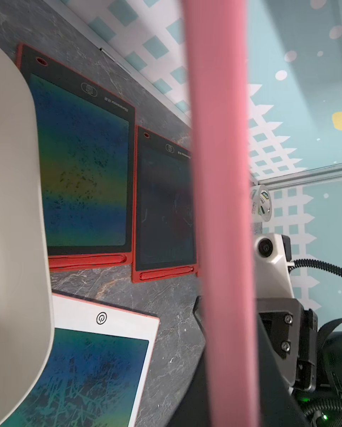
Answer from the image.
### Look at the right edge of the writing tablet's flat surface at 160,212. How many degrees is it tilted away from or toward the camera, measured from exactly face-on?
47 degrees away

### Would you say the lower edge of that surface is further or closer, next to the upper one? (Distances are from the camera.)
closer

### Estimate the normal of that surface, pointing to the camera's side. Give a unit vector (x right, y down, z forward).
x=0.75, y=-0.11, z=-0.65

